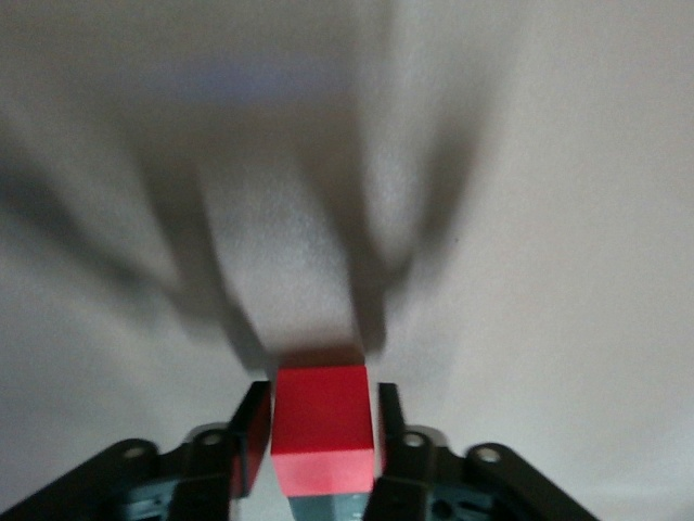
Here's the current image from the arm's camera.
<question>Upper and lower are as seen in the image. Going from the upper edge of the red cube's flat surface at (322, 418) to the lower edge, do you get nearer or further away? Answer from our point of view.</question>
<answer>Nearer.</answer>
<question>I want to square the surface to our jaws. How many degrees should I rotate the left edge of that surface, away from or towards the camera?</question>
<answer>Turn it away from the camera by 1°.</answer>
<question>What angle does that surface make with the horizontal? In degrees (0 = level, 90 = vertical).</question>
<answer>90°.</answer>
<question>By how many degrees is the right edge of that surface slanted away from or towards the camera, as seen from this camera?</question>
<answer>Towards by 3°.</answer>
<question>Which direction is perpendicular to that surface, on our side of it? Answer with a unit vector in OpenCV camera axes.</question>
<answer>x=0.00, y=-0.77, z=-0.64</answer>
